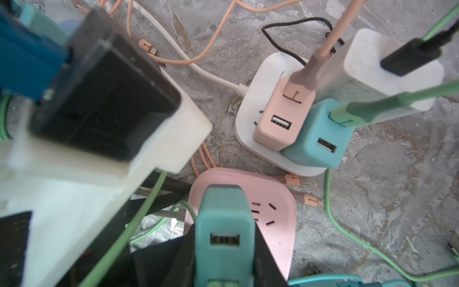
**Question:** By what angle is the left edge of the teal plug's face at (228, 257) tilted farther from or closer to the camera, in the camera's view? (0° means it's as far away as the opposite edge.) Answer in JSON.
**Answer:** {"direction": "closer", "degrees": 1}

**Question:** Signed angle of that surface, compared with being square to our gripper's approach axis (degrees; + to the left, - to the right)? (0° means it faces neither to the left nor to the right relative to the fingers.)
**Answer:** 3

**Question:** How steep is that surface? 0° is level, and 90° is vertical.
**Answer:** 2 degrees

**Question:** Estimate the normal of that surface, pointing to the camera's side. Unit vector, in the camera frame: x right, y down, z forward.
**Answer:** x=0.03, y=-0.02, z=-1.00

